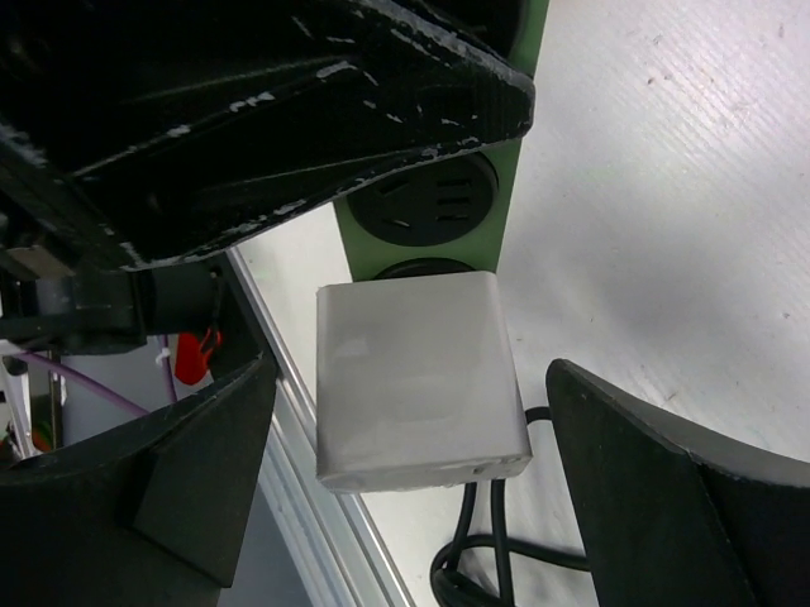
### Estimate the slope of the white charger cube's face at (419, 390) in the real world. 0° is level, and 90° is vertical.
41 deg

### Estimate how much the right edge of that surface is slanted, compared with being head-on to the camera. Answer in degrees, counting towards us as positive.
2

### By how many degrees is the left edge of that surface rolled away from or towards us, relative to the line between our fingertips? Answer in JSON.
{"direction": "away", "degrees": 2}

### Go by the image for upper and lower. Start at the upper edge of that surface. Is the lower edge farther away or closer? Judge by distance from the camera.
closer

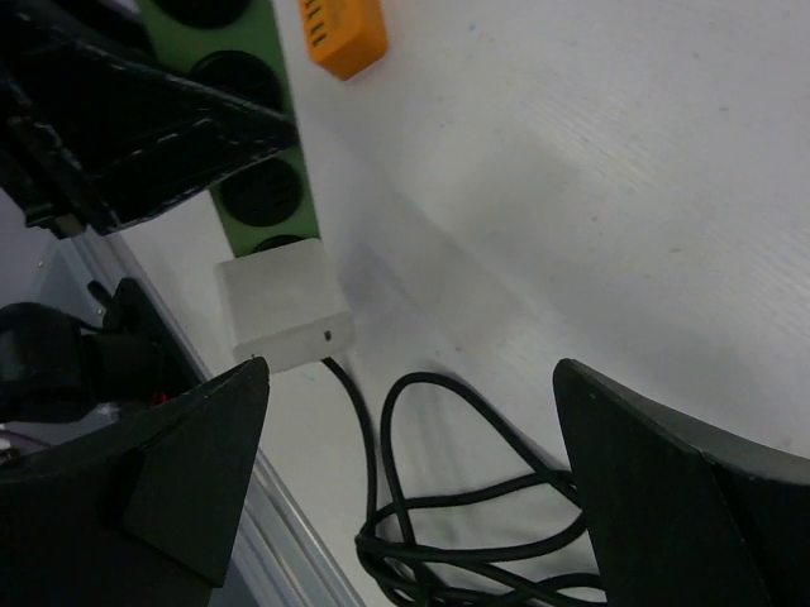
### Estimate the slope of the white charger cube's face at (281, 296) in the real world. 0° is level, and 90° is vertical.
47 deg

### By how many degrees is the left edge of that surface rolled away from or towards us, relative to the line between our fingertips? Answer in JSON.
{"direction": "towards", "degrees": 2}

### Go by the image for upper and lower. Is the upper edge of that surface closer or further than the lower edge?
further

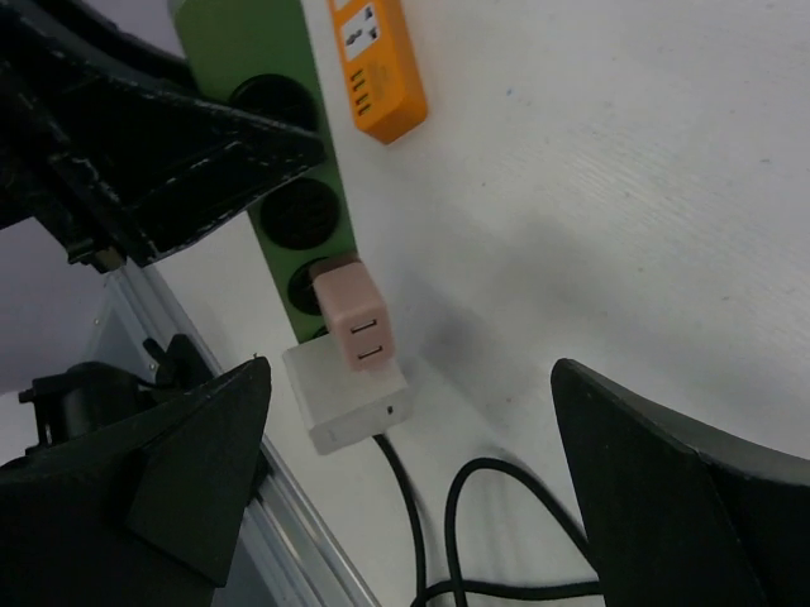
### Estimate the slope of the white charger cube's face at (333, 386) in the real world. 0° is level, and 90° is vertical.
40 deg

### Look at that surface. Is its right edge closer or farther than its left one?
closer

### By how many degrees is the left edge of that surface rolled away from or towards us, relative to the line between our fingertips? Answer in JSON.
{"direction": "away", "degrees": 4}

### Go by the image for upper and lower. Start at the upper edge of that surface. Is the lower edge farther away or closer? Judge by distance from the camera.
closer

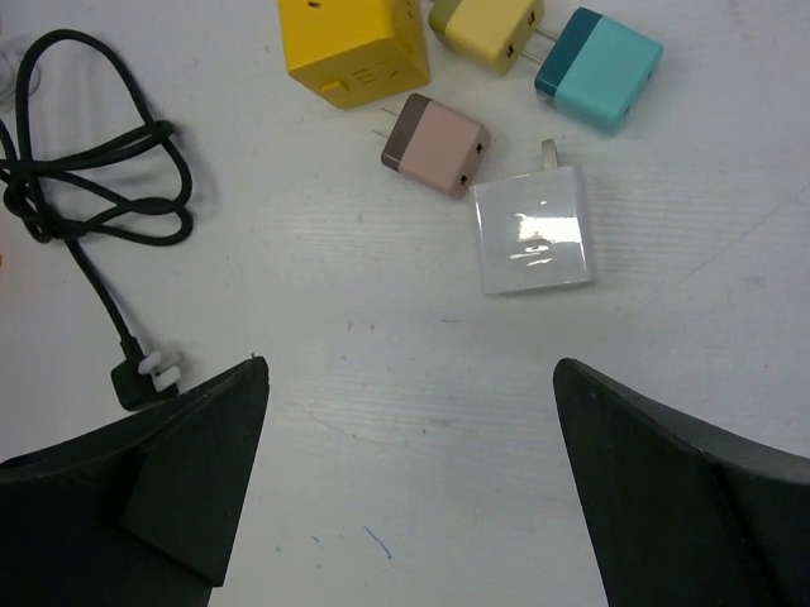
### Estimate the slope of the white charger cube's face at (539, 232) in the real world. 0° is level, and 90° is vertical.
1 deg

